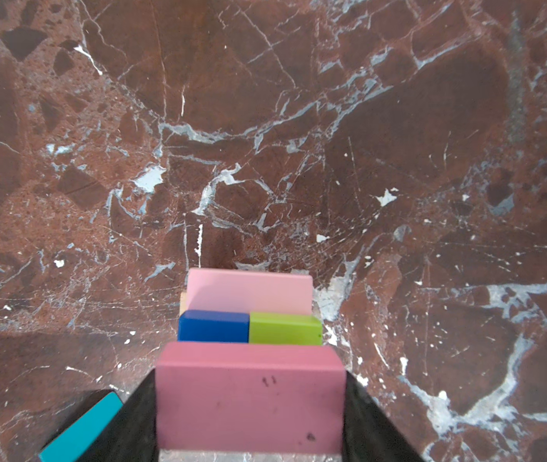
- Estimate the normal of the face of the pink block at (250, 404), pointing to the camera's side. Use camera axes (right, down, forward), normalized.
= (0.08, 0.06, -1.00)
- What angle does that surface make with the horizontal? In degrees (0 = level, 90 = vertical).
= 8 deg
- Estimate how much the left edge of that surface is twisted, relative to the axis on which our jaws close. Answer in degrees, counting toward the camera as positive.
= -2
